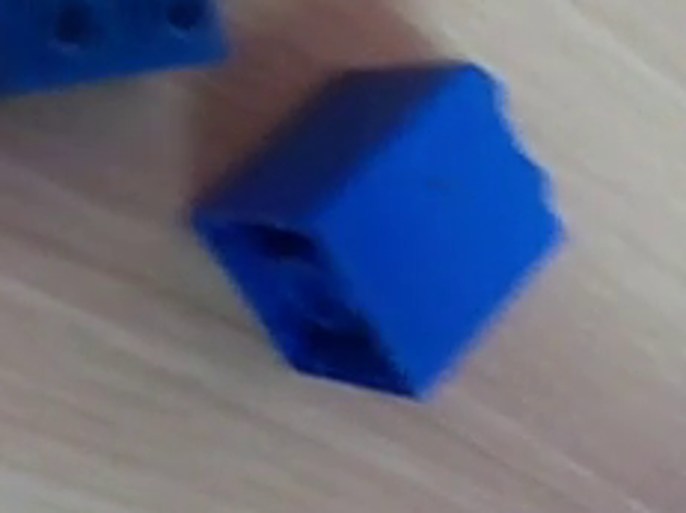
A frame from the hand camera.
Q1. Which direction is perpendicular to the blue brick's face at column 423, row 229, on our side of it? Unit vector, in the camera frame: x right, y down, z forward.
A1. [0.61, 0.04, -0.79]

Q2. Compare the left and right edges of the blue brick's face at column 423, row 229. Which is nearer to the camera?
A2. left

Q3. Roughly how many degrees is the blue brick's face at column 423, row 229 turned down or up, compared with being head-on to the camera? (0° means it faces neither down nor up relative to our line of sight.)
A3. 2 degrees down

